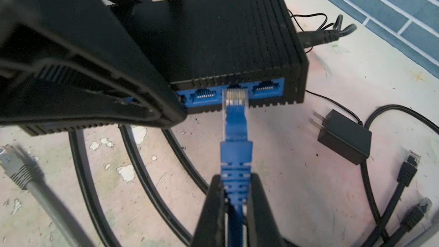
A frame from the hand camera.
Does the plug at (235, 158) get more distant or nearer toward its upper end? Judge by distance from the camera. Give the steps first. Ends: upper (235, 88); lower (236, 246)
Axis, lower to upper (right, down, forward): [0.03, -0.96, 0.27]
Result: more distant
